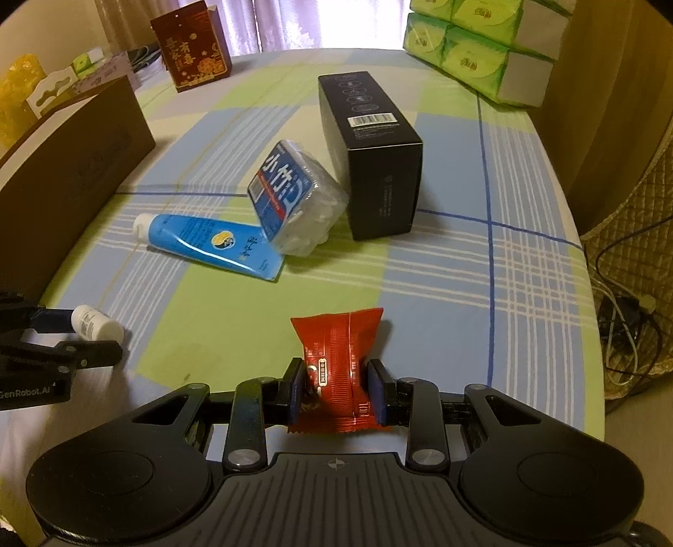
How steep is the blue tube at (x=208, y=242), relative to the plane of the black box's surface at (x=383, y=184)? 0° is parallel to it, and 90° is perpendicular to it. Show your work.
Ends: left (x=134, y=223); right (x=282, y=261)
Axis, right to left (right, down, forward): (-0.96, -0.26, 0.04)
Other normal: (0.16, 0.79, -0.60)
Result: 22°.

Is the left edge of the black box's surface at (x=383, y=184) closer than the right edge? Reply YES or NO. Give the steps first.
Normal (right, down, forward): (0.16, 0.79, -0.60)
Result: YES

